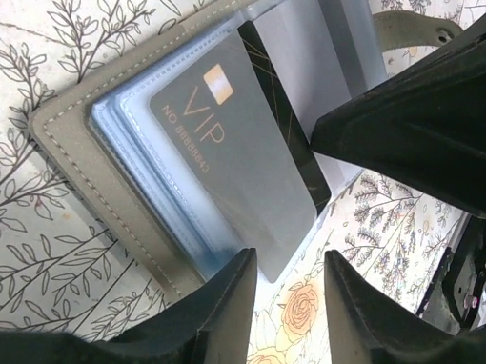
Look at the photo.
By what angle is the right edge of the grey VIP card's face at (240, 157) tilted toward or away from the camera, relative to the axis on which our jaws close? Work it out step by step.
Normal (right, down, forward): (0.67, 0.07, -0.74)
Line between the fingertips: (0.99, 0.00, -0.13)
Result: 49 degrees away
